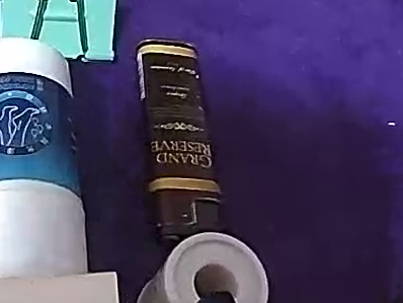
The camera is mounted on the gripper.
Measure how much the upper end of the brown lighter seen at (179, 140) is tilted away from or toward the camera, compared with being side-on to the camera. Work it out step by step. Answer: Ends: upper (168, 38); lower (188, 242)
Axis, lower to upper (right, down, forward): (-0.10, -0.85, 0.53)
Result: 34 degrees away.
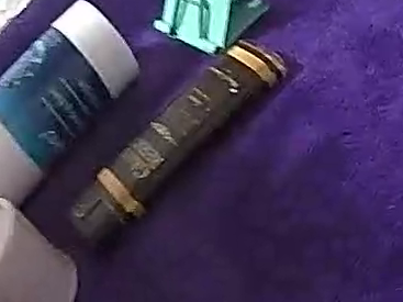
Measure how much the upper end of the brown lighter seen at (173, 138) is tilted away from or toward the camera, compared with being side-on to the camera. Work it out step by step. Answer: Ends: upper (272, 45); lower (81, 238)
Axis, lower to upper (right, down, forward): (0.71, -0.68, 0.17)
Result: 9 degrees away.
